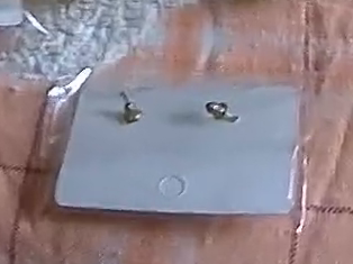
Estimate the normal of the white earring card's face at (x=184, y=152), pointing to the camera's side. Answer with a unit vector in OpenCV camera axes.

[-0.13, -0.49, -0.86]

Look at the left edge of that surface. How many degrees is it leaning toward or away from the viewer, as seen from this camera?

away by 8°

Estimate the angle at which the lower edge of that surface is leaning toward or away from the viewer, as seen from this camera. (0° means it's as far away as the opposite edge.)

toward by 28°

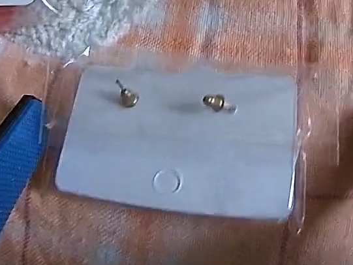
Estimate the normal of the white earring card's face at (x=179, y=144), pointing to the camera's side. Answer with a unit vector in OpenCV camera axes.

[-0.15, -0.30, -0.94]

